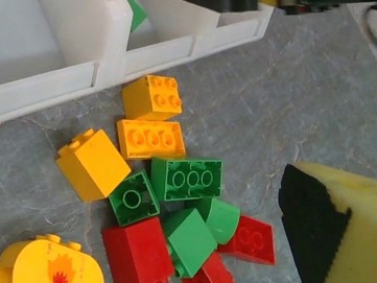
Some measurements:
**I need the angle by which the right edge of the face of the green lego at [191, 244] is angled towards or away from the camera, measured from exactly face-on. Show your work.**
Normal (right, down, forward): [0.68, -0.25, -0.69]
Result: Away by 43 degrees

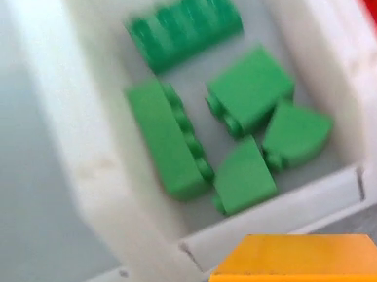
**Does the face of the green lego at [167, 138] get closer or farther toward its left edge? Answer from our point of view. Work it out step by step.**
Normal (right, down, forward): [-0.27, -0.28, -0.92]
Result: Farther

